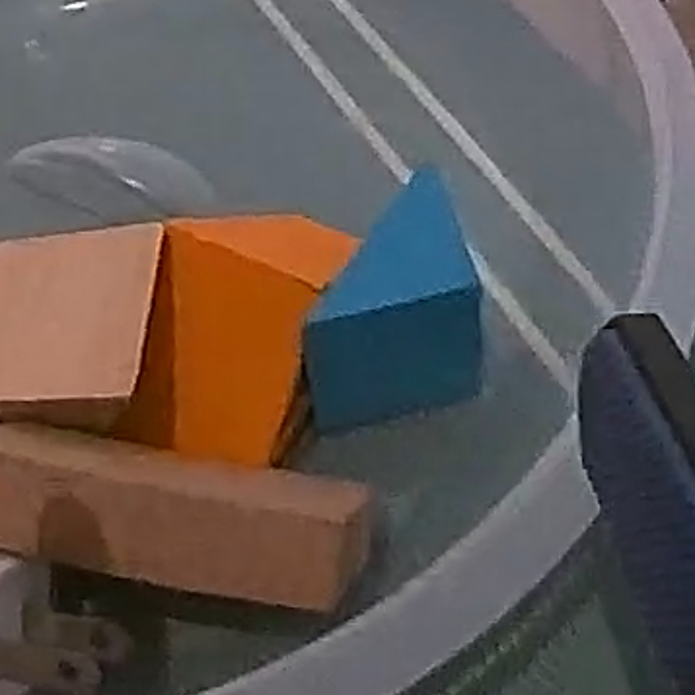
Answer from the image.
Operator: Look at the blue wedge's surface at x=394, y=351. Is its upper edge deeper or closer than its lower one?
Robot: closer
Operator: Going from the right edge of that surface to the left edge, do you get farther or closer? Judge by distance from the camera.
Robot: closer
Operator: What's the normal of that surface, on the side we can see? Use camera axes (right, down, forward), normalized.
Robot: x=0.24, y=0.77, z=-0.59
